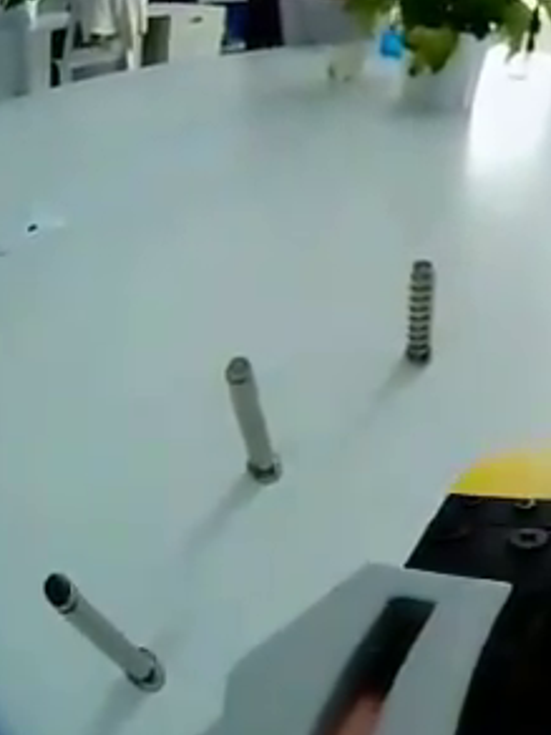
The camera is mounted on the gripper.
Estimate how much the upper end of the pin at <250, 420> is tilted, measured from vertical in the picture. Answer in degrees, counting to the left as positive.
15
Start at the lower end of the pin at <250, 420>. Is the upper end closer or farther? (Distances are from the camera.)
Closer
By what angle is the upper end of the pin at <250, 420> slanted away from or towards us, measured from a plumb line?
Towards us by 3°
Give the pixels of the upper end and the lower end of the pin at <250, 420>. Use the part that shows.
<236, 358> and <269, 482>
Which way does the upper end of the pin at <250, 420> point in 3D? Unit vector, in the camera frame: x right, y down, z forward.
[-0.10, -0.73, -0.68]
